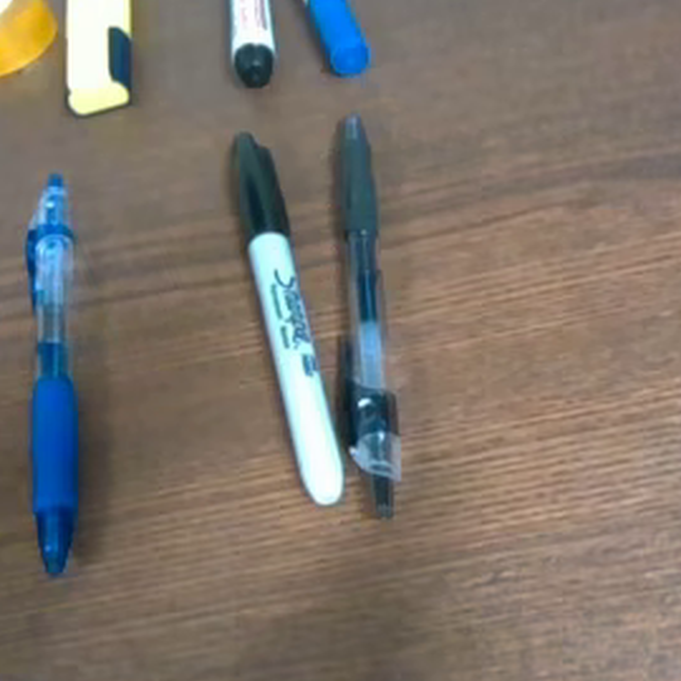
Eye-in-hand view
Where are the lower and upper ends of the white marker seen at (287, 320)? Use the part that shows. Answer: (328, 504) and (245, 133)
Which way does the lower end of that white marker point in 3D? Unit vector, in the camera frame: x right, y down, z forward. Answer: x=0.21, y=0.80, z=-0.56
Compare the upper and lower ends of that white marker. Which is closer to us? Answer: the lower end
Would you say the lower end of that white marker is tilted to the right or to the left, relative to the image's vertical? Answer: to the right
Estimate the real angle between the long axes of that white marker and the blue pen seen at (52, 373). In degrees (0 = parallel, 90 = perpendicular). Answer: 4°
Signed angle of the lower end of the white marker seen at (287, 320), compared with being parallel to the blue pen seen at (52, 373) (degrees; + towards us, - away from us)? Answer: -4
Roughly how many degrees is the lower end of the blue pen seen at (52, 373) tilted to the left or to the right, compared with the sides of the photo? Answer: 1° to the right
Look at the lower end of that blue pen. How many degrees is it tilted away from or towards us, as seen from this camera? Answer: 41° towards us
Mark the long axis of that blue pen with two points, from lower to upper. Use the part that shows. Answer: (56, 574) and (49, 174)
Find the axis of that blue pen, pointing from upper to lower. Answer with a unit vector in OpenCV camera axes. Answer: x=0.23, y=0.76, z=-0.62
